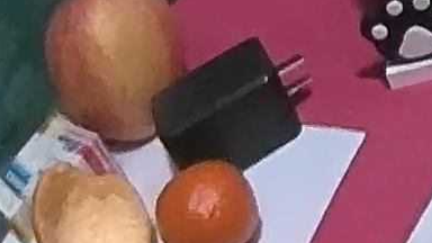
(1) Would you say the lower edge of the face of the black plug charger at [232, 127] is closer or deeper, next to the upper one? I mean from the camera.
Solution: deeper
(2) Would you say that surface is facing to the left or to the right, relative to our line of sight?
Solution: to the right
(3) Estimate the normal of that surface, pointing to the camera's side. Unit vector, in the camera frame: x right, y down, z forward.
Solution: (0.21, 0.46, -0.86)
